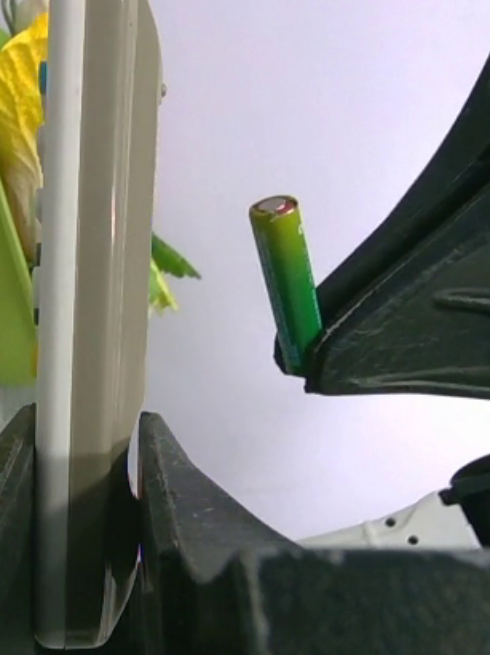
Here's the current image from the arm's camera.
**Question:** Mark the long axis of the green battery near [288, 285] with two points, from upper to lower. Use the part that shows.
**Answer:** [272, 196] and [304, 372]

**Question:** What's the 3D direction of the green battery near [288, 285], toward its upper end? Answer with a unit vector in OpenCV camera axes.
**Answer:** (-0.19, -0.82, -0.54)

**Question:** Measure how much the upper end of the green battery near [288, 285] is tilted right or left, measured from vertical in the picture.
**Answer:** left by 10°

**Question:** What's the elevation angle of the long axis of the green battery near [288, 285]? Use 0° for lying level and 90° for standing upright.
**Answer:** 1°

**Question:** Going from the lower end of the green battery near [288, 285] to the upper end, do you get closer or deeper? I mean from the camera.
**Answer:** closer

